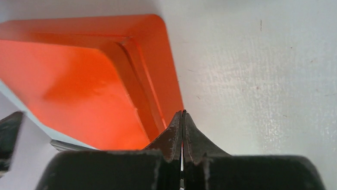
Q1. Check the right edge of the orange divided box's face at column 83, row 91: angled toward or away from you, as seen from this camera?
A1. Toward

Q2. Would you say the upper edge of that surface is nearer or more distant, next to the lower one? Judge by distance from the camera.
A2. Nearer

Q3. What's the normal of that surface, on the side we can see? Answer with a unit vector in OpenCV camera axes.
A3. (-0.50, 0.61, -0.62)

